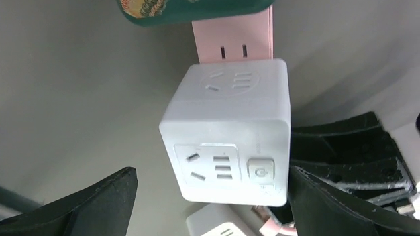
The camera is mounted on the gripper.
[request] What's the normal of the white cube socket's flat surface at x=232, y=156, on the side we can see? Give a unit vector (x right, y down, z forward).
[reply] [-0.16, 0.56, -0.81]
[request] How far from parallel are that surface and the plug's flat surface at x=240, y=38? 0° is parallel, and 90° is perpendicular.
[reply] 4°
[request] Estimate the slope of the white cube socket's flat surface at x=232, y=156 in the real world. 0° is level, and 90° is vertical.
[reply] 25°
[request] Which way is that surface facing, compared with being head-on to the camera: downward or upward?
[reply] Downward
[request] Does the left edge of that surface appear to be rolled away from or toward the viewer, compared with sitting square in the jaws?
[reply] Away from the viewer
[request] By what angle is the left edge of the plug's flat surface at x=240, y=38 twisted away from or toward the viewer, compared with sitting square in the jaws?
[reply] Away from the viewer by 6°
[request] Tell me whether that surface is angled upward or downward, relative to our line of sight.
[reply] Downward
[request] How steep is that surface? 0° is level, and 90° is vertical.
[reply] 23°
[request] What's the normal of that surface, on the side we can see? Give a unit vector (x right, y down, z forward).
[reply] [-0.11, 0.60, -0.79]
